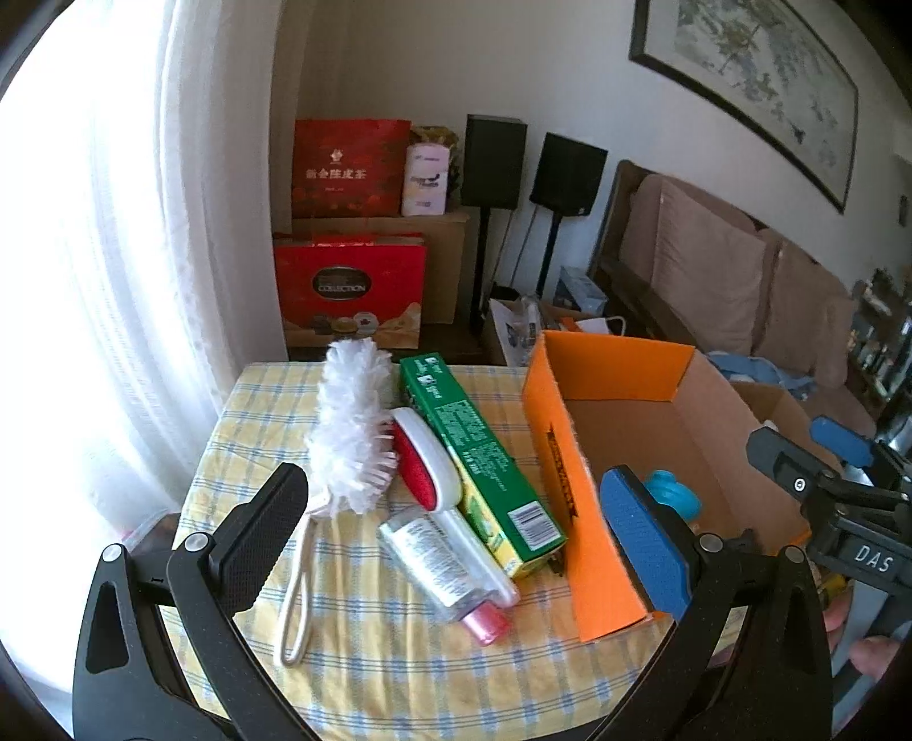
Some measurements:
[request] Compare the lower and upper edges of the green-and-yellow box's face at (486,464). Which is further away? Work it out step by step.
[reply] Normal (right, down, forward): x=0.11, y=-0.77, z=-0.63
Result: Upper.
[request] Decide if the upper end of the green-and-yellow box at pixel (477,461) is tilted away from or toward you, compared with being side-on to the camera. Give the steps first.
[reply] Ends: upper (414,353); lower (541,566)
Axis, lower to upper (right, down, forward): x=-0.42, y=-0.63, z=0.65
Result: Away.
